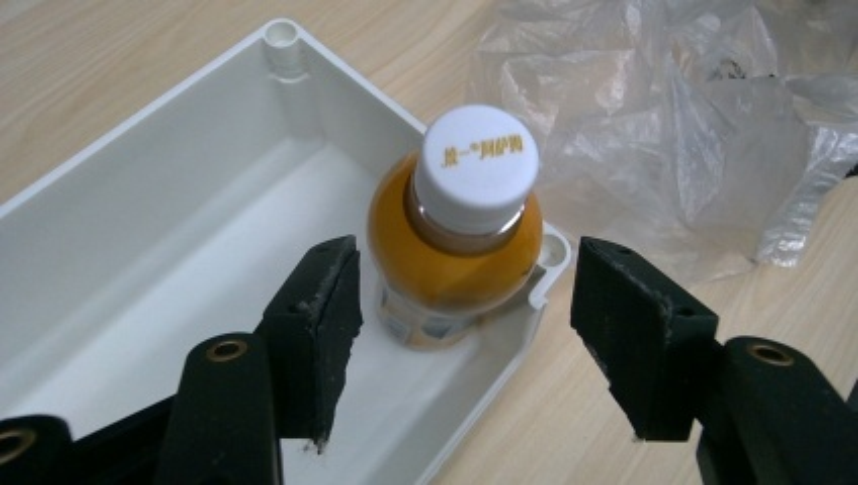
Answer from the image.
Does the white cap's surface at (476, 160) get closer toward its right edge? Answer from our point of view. no
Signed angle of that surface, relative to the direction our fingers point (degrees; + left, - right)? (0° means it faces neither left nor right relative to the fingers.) -6
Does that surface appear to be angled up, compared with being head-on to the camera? yes
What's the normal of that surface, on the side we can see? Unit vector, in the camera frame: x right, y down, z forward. [0.08, -0.29, -0.95]
